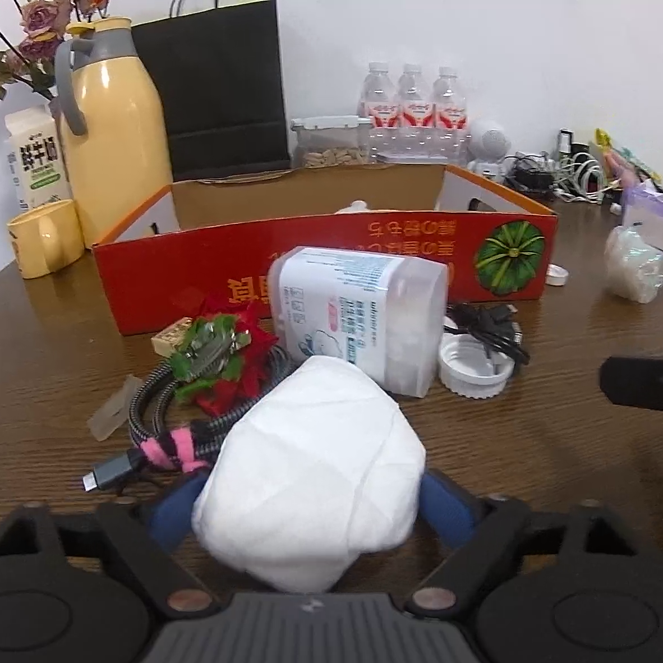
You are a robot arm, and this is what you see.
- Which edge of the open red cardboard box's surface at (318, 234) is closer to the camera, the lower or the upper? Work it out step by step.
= Normal (right, down, forward): x=0.13, y=0.55, z=-0.83
Result: the upper edge
